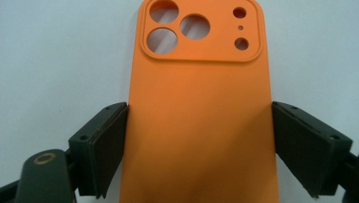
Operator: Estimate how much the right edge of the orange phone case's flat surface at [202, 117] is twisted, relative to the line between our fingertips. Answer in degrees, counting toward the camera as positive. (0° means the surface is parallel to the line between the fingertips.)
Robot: 0
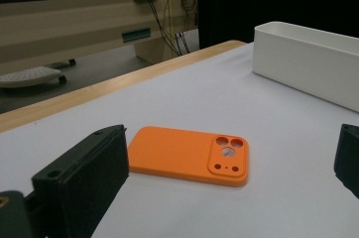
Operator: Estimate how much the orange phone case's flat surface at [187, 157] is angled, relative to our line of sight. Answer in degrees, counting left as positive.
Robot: 4
